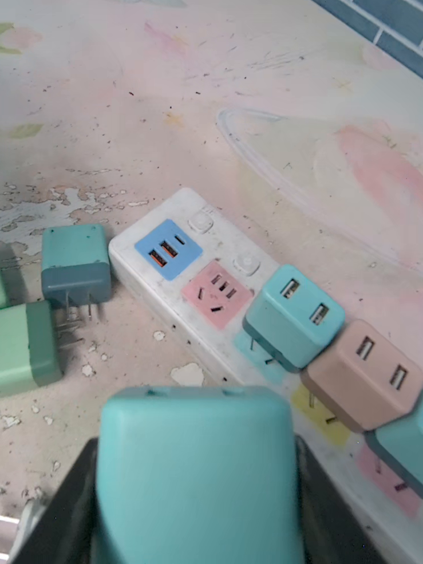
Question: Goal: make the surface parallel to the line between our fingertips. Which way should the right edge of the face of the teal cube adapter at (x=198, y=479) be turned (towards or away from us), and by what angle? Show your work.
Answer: Normal (right, down, forward): (0.04, -0.22, -0.97)
Line between the fingertips: (1.00, -0.01, 0.07)
Result: Turn it 1 deg away from us

